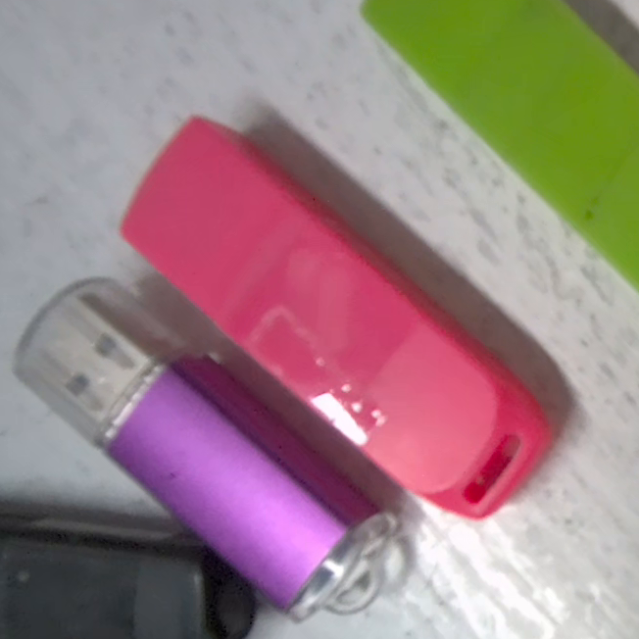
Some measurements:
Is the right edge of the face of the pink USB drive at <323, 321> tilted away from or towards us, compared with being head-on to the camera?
Towards
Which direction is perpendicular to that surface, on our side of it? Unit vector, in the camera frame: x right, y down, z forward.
[-0.58, -0.04, -0.81]
